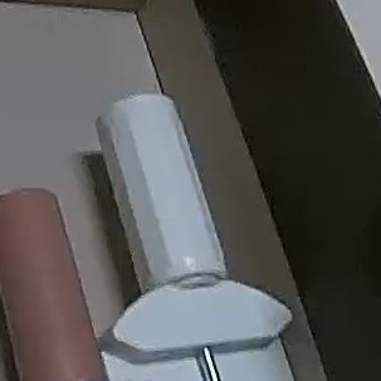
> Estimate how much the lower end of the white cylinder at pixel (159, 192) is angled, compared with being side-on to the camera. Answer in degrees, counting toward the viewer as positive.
25
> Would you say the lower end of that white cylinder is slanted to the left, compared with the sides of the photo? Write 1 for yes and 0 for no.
0
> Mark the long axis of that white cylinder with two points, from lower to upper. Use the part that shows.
(185, 289) and (132, 95)
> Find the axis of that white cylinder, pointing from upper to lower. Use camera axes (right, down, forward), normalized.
[0.25, 0.88, -0.41]
